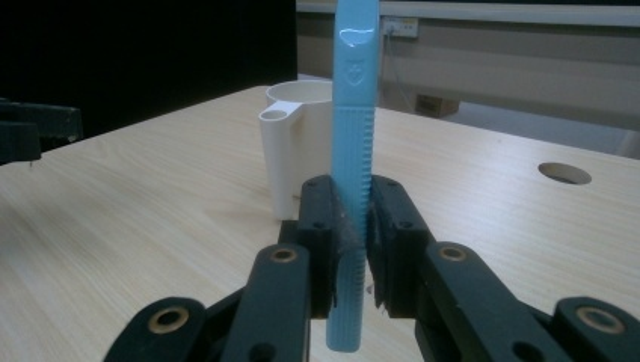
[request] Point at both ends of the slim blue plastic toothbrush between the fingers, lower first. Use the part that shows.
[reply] [350, 351] and [355, 0]
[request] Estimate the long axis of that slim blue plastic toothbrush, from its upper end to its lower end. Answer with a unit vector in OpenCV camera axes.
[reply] [0.02, 0.96, 0.27]
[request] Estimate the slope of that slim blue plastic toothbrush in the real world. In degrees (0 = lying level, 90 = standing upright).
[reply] 74 degrees.
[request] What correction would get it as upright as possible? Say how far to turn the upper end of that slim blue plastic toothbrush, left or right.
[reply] Turn it 2 degrees right.
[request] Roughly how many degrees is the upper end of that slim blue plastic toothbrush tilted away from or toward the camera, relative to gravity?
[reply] 16 degrees away.
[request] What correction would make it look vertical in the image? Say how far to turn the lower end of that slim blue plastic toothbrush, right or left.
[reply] Turn it 1 degree right.
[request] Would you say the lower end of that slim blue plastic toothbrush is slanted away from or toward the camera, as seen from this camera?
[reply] Away.
